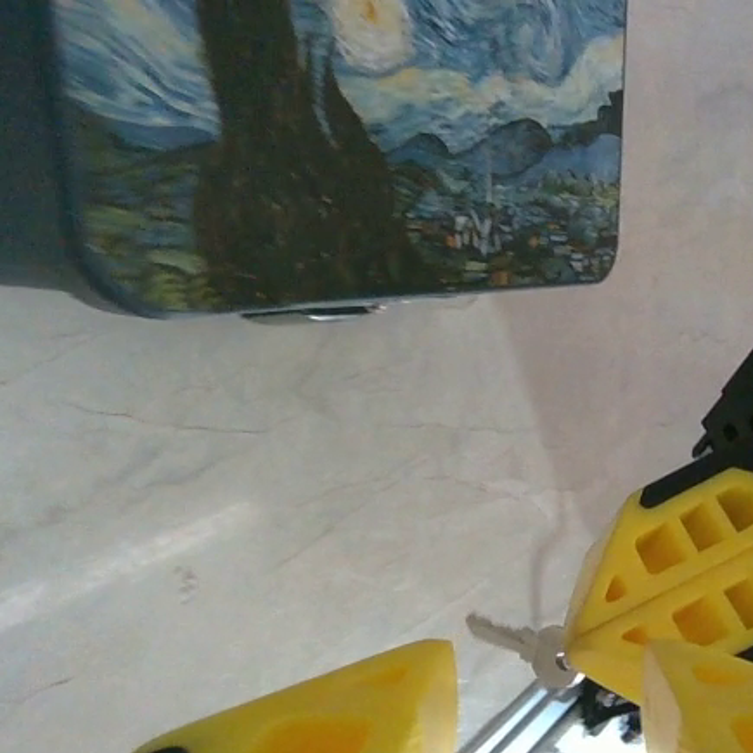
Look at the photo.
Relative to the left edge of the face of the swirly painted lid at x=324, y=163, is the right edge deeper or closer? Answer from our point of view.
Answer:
Deeper
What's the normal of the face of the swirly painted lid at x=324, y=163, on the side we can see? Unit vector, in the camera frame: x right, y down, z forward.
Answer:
x=0.67, y=0.12, z=-0.73
